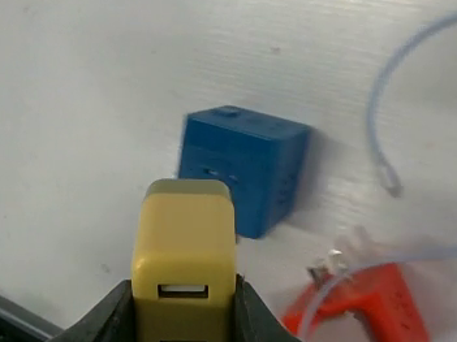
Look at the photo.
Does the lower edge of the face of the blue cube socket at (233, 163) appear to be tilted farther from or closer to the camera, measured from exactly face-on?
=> Farther from the camera
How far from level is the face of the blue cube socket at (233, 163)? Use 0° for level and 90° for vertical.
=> 2 degrees
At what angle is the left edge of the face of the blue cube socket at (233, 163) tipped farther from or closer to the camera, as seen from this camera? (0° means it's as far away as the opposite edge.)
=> Farther from the camera by 23 degrees
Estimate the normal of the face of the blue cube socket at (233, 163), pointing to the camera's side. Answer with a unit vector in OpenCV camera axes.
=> x=-0.39, y=0.20, z=-0.90
